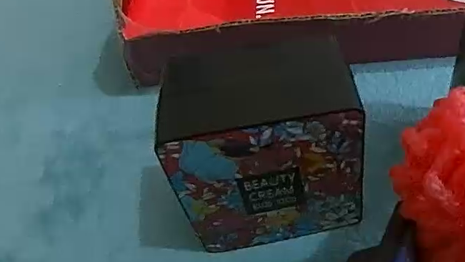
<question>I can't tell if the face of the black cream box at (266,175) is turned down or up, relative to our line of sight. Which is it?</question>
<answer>Down.</answer>
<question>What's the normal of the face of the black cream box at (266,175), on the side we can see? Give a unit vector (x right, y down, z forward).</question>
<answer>(0.02, 0.70, -0.71)</answer>
